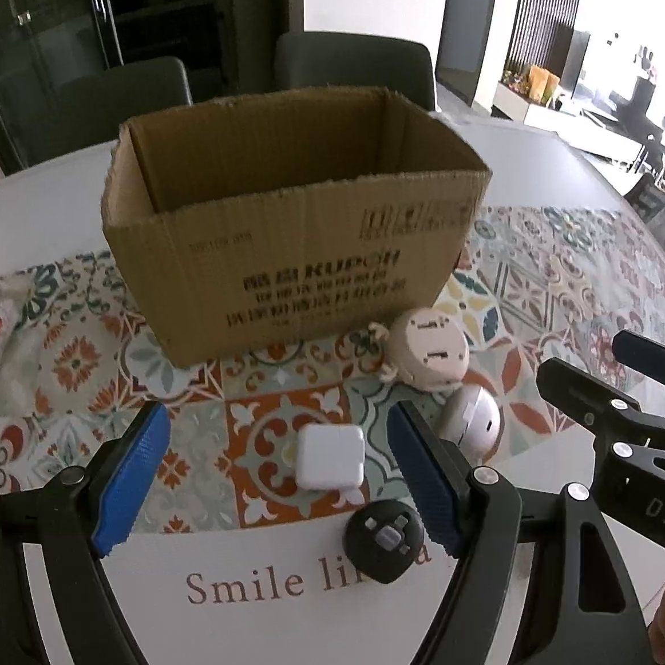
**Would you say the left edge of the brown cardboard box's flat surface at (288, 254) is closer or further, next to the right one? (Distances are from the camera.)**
Closer.

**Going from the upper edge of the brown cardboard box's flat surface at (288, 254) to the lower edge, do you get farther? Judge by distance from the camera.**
Yes.

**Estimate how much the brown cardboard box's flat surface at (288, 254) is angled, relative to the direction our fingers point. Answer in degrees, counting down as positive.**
40

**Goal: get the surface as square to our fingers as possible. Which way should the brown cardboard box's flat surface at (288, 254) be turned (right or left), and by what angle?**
Turn it 17° left.

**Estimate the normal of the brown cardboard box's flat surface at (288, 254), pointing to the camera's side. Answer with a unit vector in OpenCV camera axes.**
x=0.31, y=0.83, z=-0.47

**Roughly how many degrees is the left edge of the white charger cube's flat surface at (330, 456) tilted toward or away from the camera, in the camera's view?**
6° toward the camera.

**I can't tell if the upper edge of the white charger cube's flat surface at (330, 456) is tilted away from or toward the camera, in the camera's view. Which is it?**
Away from the camera.

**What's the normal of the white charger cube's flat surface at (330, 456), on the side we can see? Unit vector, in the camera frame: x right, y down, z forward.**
x=0.10, y=-0.49, z=-0.86

